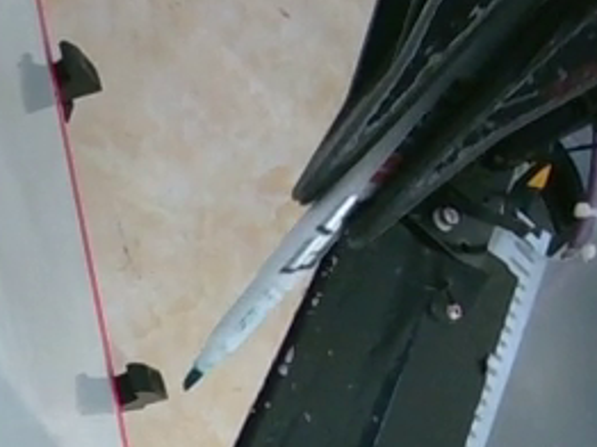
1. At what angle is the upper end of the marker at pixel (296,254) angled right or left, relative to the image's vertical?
Right by 40 degrees
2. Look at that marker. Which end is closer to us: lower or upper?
Upper
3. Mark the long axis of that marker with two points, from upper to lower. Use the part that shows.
(421,105) and (184,387)
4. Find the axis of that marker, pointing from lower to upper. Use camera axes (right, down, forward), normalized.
x=0.60, y=-0.78, z=-0.17
